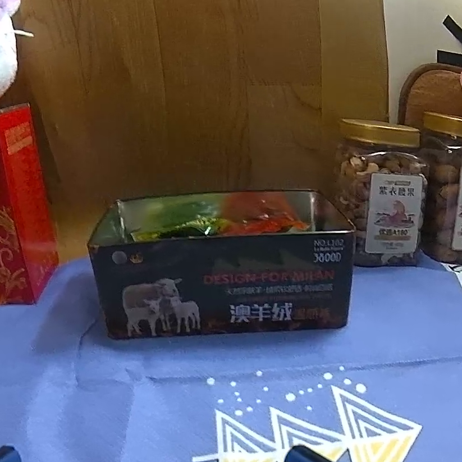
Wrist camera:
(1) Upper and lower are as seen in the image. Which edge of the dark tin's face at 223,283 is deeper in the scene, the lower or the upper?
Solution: The lower edge.
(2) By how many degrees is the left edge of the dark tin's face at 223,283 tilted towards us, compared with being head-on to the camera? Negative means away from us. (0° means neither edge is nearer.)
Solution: 4
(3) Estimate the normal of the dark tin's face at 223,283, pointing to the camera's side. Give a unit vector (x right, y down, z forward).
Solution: [0.08, 0.33, -0.94]
